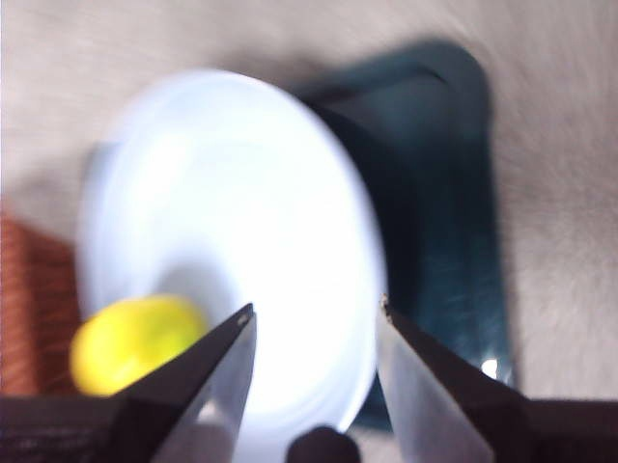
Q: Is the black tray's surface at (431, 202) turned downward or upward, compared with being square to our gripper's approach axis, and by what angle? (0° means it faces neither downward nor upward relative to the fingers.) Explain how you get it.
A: Normal (right, down, forward): [-0.58, 0.06, -0.81]
Fingers: [0.01, -0.37, 0.93]
Result: Up by 17°.
